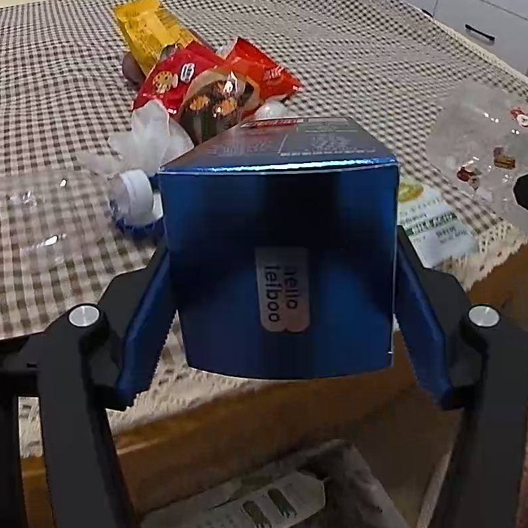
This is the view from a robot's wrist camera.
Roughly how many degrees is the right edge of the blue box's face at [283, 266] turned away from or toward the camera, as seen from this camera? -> 4 deg toward.
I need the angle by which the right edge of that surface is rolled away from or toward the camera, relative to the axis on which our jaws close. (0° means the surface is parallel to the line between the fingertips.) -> 4 deg toward.
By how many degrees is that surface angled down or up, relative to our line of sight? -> 25 deg down.
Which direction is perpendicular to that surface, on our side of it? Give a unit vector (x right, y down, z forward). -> (-0.11, 0.42, -0.90)
